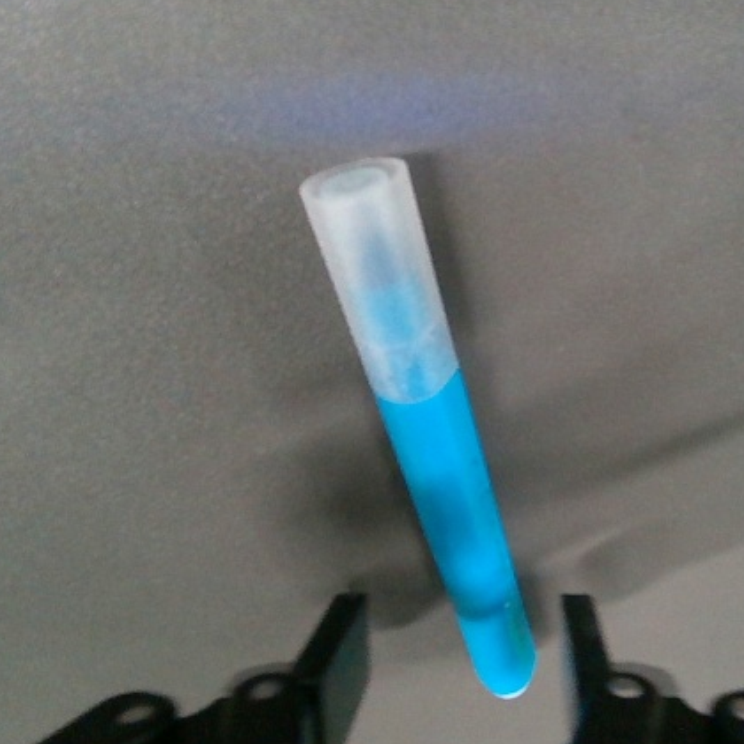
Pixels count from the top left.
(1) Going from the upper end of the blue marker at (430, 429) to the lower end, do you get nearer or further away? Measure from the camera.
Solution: further away
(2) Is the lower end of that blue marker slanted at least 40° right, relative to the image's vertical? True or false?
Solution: false
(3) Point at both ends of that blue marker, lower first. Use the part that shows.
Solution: (513, 696) and (349, 164)
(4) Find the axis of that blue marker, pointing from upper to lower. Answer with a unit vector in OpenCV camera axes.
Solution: (0.28, 0.83, 0.49)
